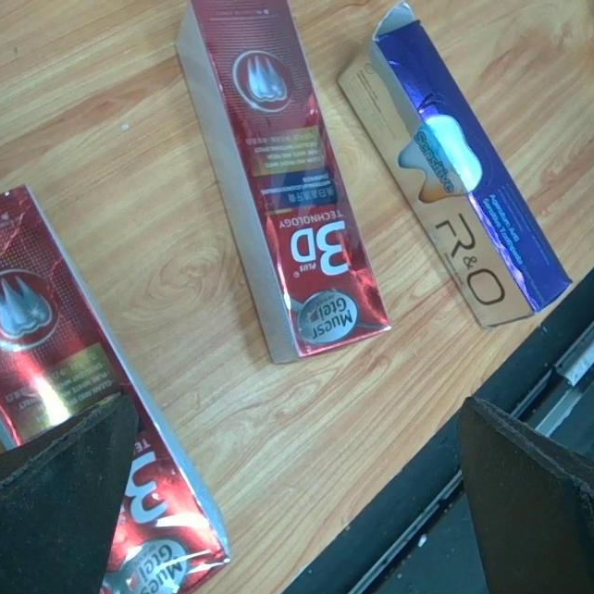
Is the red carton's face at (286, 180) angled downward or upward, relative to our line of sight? upward
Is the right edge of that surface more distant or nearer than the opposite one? more distant
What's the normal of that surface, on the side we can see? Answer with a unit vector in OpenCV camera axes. x=0.38, y=-0.20, z=-0.90
